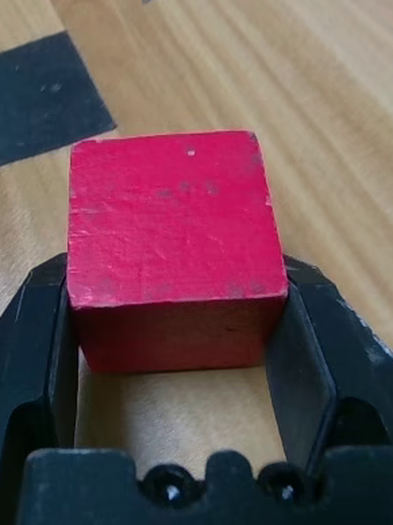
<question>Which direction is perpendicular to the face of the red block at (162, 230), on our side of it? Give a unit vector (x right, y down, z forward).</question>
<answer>(0.03, -0.50, -0.87)</answer>
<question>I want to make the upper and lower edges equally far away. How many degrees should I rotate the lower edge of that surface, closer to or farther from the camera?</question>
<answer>turn it 33° farther from the camera</answer>
